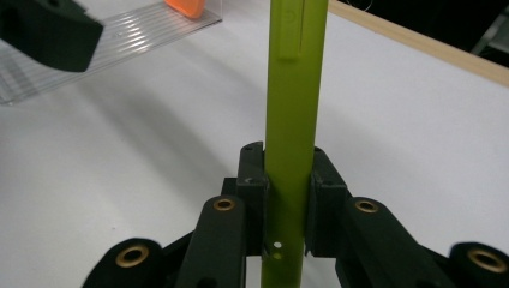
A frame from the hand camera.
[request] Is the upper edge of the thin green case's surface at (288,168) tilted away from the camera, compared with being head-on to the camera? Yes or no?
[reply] no
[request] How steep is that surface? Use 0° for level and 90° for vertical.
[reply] 54°
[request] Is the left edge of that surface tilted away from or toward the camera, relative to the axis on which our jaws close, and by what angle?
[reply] away from the camera by 3°
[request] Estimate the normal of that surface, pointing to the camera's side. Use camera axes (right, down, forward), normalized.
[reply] (-0.05, 0.26, -0.97)
